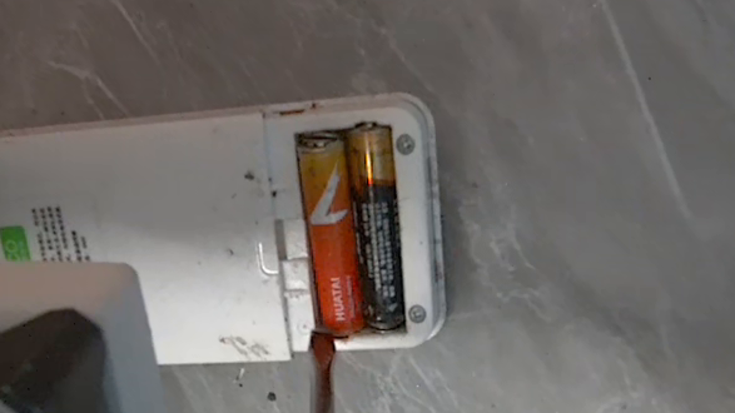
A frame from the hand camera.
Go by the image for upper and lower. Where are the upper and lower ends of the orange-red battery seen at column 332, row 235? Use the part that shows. column 318, row 131 and column 345, row 337
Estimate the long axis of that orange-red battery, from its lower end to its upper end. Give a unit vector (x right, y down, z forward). x=-0.13, y=-0.98, z=-0.12
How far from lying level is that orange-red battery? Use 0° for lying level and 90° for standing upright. 19°
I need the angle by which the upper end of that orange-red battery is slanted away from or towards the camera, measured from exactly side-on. Towards the camera by 9°
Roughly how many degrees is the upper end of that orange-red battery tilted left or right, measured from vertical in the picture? Left by 7°
